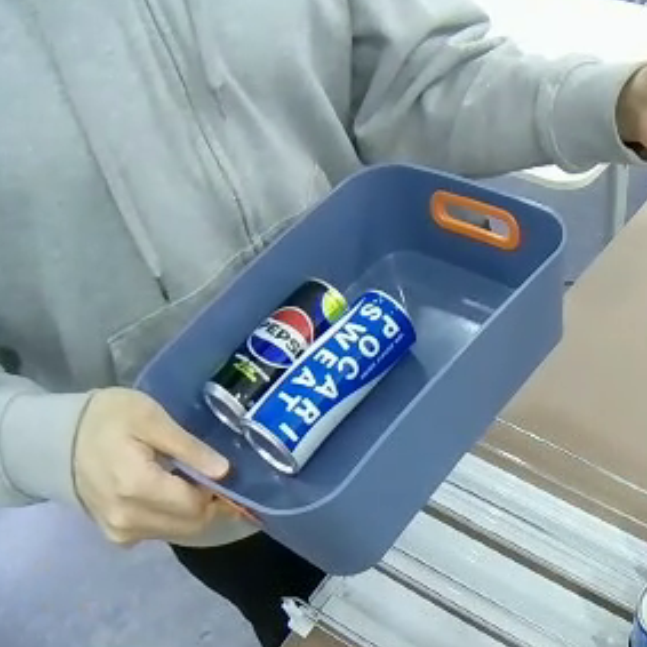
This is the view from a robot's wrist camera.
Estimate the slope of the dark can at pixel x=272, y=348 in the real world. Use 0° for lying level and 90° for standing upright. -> 3 degrees.
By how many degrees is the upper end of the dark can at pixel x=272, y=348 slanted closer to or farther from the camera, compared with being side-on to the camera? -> 18 degrees farther.
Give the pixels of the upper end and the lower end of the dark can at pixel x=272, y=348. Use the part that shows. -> x=334, y=285 and x=213, y=412
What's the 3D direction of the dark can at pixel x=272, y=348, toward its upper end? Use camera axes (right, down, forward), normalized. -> x=0.65, y=-0.66, z=0.37
